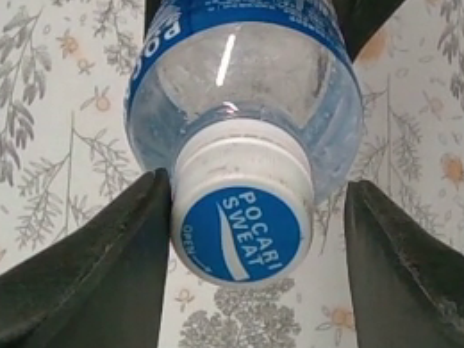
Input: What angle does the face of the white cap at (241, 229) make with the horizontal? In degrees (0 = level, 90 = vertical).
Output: 48°
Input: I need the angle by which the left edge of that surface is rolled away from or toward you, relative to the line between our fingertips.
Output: Away by 1°
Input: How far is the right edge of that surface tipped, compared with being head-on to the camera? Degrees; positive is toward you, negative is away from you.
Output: 4
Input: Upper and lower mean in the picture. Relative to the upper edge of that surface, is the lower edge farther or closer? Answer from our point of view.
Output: Farther
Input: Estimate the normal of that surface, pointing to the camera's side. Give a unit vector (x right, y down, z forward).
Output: x=-0.07, y=0.52, z=-0.85
